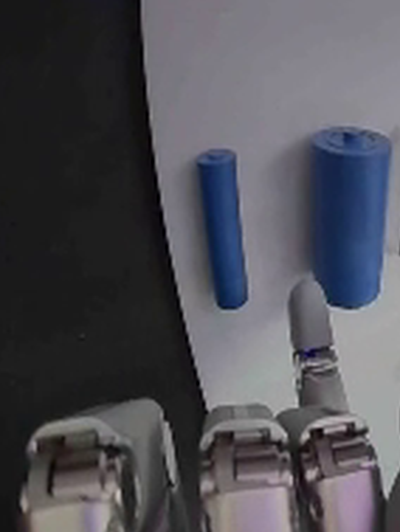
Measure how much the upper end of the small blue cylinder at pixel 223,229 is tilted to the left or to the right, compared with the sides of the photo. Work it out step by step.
Ends: upper 215,149; lower 233,308
Result: left by 6 degrees
